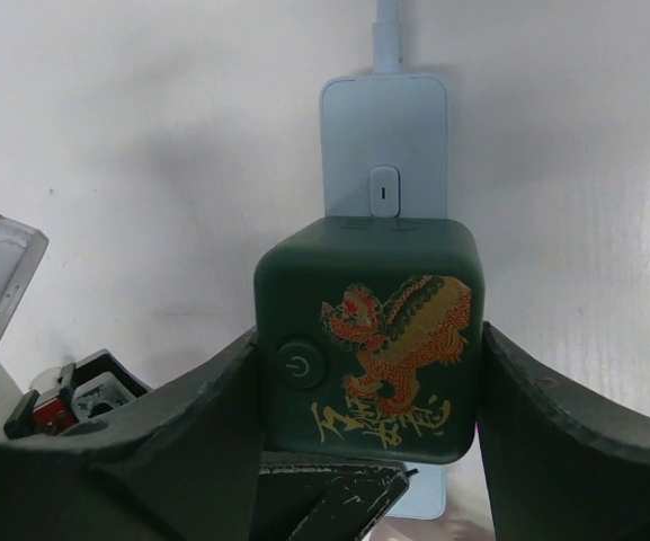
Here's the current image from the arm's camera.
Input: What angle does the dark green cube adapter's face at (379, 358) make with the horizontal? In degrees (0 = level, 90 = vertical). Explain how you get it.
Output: Normal (right, down, forward): x=-0.26, y=0.25, z=-0.93
Up: x=-0.49, y=0.26, z=-0.83
Result: 15°
